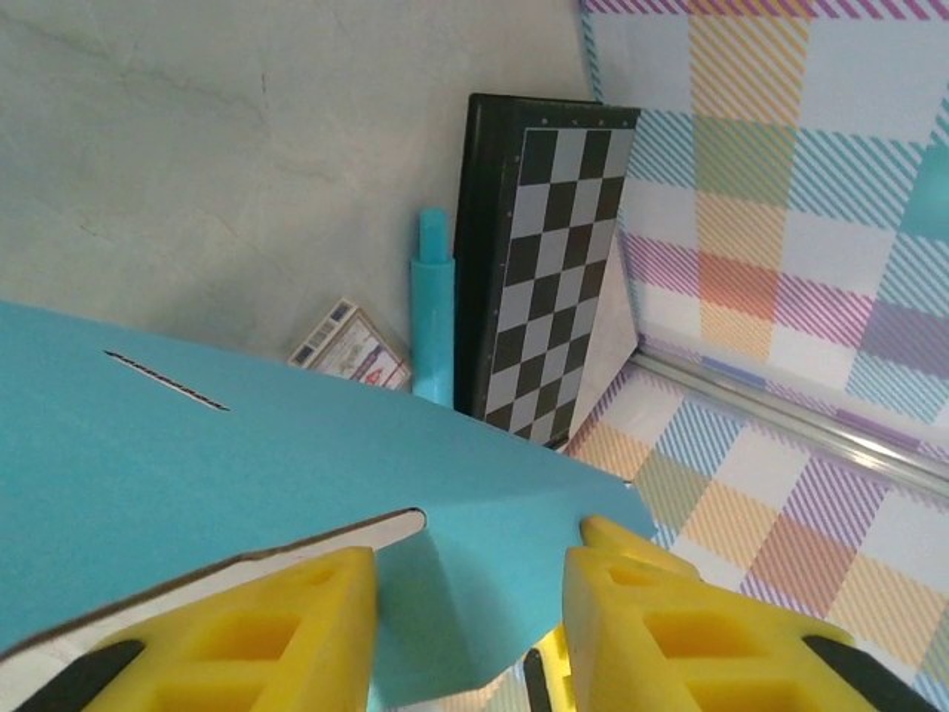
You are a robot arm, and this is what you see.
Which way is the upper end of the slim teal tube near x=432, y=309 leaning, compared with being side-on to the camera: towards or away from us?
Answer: towards
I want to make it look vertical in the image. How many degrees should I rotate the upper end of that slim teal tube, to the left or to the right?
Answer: turn it 1 degree right
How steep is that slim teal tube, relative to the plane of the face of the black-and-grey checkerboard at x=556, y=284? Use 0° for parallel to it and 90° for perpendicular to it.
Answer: 5 degrees
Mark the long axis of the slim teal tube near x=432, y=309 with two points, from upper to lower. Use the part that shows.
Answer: x=432, y=209 and x=433, y=407
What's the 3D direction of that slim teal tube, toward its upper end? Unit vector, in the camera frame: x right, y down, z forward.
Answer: x=0.02, y=-0.90, z=-0.43
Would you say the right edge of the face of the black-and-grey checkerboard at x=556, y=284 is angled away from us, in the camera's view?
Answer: yes
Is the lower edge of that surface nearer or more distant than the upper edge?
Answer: more distant
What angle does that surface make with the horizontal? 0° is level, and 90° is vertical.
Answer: 0 degrees
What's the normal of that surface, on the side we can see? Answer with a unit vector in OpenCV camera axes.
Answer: x=0.73, y=0.38, z=-0.57
